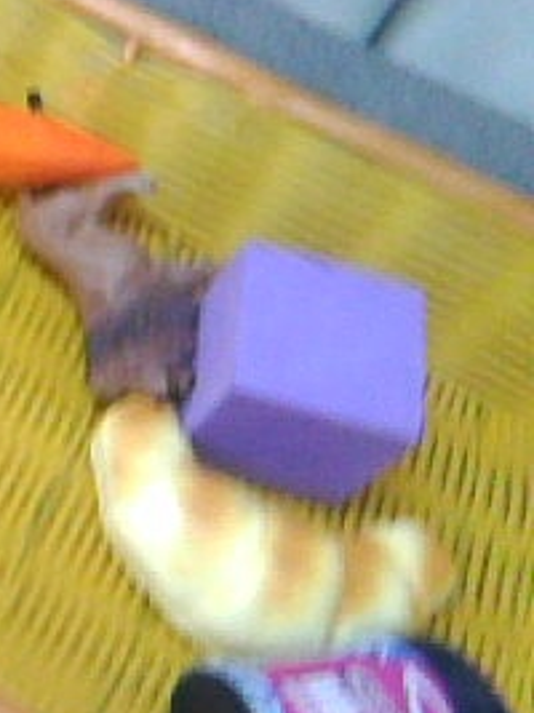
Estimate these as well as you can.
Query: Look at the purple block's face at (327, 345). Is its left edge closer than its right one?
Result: Yes.
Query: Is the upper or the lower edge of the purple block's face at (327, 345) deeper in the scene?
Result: The upper edge.
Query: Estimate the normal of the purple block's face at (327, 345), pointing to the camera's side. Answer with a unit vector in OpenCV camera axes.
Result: x=0.40, y=-0.50, z=-0.77
